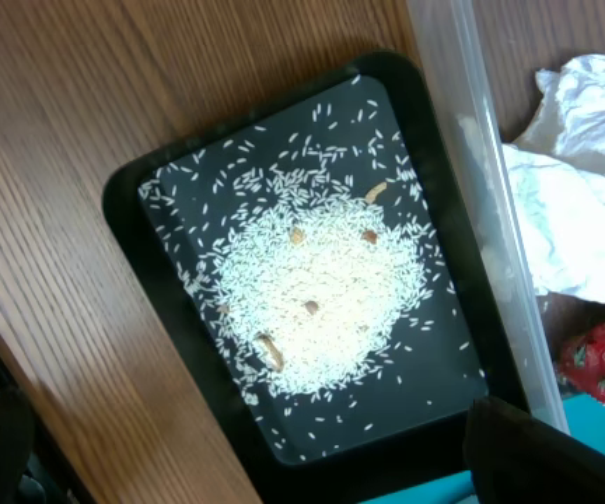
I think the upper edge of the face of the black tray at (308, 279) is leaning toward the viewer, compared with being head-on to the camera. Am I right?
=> yes
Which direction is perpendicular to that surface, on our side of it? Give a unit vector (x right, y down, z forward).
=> [0.05, 0.31, -0.95]
